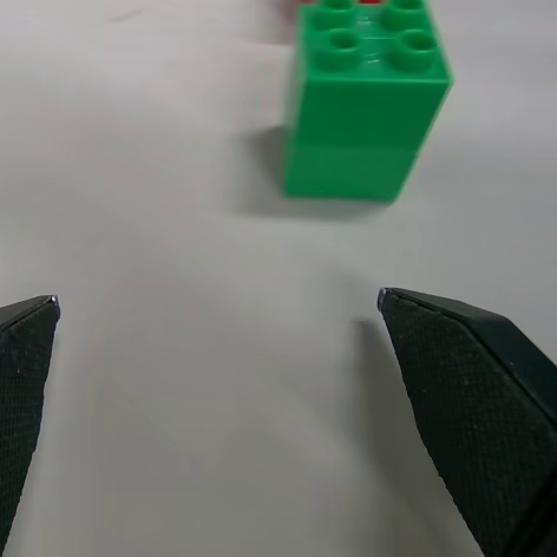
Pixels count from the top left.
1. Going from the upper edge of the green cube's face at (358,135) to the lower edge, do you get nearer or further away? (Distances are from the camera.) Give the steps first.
Normal (right, down, forward): (0.02, 0.78, -0.63)
Result: Further away
